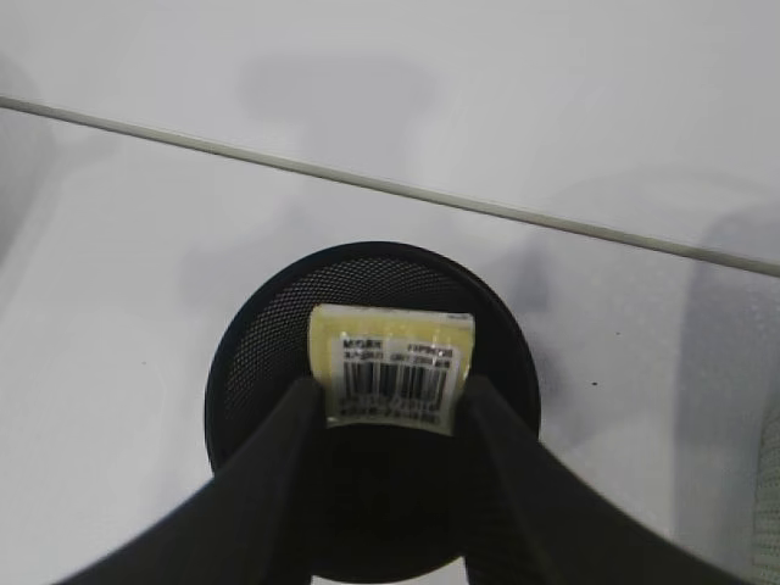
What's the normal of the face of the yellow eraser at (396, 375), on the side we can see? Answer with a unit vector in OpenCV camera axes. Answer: (-0.08, 0.26, -0.96)
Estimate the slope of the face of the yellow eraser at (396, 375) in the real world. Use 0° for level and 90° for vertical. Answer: 30 degrees
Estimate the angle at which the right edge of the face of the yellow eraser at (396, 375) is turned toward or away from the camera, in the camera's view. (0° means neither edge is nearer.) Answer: Toward by 4 degrees
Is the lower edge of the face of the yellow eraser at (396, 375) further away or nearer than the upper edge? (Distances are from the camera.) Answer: Further away
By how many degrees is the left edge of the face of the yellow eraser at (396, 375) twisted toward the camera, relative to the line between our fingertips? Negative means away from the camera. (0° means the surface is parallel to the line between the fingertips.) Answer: -6
